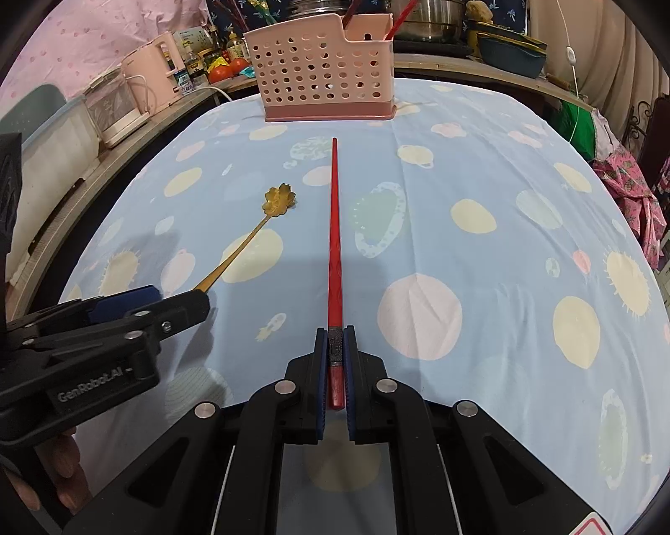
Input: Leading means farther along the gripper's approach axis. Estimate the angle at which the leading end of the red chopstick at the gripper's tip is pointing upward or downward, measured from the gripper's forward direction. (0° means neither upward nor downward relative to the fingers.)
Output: 38 degrees up
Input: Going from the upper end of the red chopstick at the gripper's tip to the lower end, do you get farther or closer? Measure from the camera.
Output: closer
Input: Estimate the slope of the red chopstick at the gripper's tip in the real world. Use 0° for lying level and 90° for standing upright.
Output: 2 degrees
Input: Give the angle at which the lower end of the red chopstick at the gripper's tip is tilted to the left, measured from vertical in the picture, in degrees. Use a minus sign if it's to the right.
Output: 0
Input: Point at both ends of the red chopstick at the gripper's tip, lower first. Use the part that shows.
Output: x=336, y=410 and x=334, y=138
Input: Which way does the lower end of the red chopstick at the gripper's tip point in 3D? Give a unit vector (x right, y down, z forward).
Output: (0.00, 0.79, -0.62)
